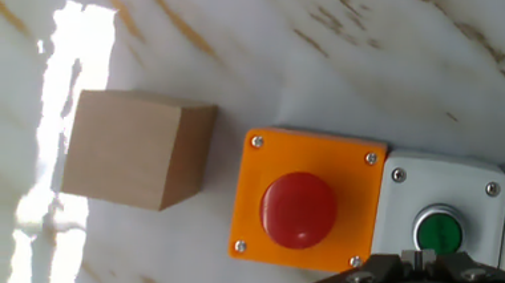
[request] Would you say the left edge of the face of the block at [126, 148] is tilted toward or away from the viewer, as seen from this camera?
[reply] Away from the viewer.
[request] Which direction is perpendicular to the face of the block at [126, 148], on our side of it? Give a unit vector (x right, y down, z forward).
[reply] (-0.27, 0.09, -0.96)
